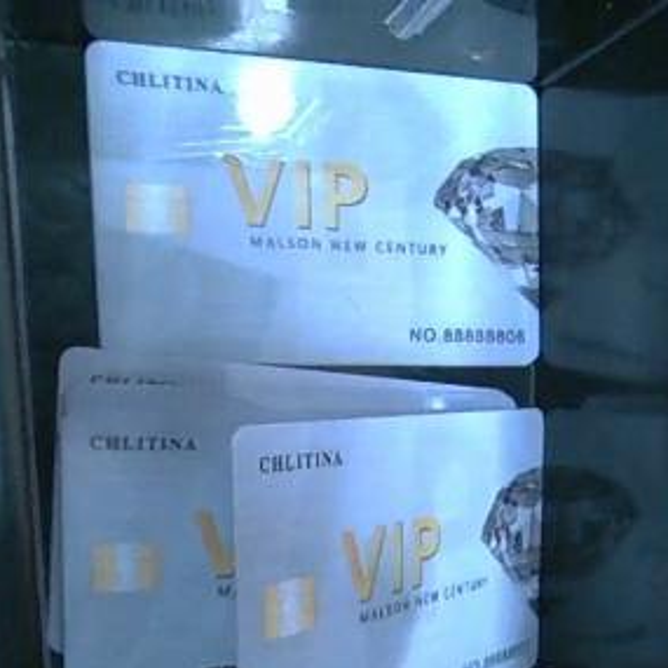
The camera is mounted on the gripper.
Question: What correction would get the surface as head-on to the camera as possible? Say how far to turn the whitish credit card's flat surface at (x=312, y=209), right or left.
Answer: Turn it 15° left.

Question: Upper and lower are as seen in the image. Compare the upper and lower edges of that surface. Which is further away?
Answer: The upper edge.

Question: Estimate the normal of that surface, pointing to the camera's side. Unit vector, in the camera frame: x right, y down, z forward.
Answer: x=0.27, y=-0.09, z=-0.96

